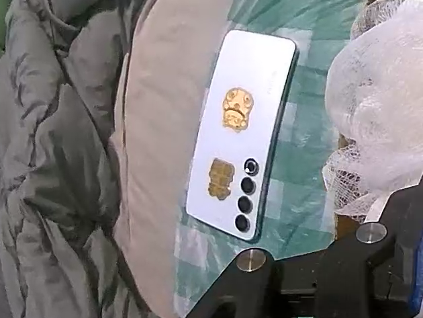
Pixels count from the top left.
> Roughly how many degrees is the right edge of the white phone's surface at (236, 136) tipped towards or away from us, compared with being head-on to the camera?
34 deg towards.
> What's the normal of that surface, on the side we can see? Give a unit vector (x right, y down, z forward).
(-0.60, -0.12, -0.79)
